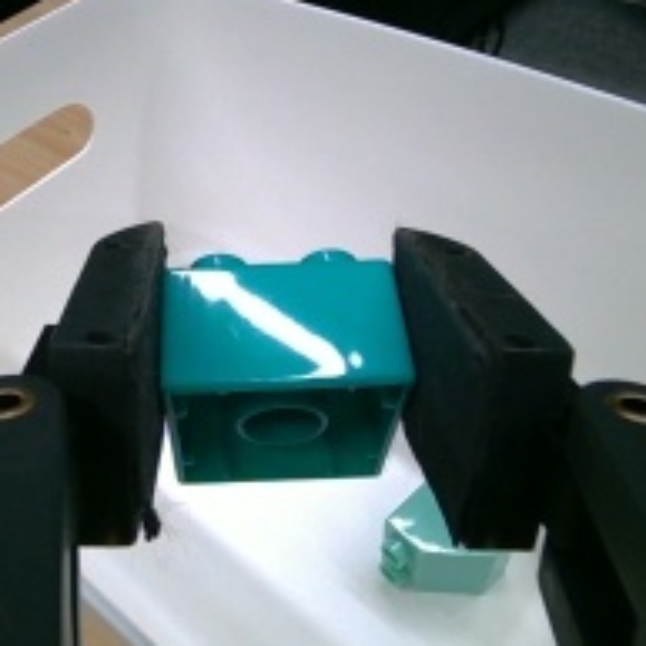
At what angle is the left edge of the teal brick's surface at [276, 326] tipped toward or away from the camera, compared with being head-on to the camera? 6 degrees toward
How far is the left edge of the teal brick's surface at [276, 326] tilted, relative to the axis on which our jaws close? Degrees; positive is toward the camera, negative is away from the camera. 1
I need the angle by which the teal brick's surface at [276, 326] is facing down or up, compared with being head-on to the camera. 32 degrees up
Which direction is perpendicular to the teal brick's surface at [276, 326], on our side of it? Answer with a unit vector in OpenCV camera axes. (0.13, -0.54, -0.83)
